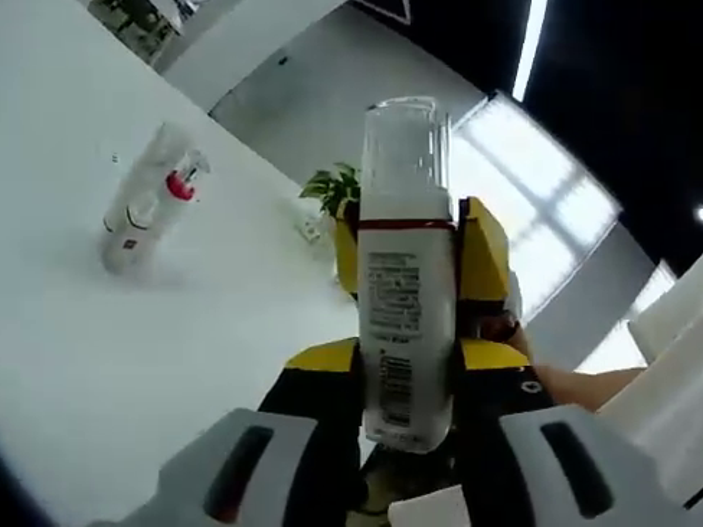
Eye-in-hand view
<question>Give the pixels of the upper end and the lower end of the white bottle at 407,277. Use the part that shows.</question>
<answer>408,97 and 405,454</answer>
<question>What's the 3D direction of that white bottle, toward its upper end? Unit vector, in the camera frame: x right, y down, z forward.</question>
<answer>[0.01, -1.00, -0.07]</answer>
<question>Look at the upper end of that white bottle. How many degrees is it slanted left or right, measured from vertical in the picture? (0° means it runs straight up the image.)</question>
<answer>0 degrees</answer>
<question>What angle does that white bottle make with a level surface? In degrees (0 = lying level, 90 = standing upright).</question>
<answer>42 degrees</answer>
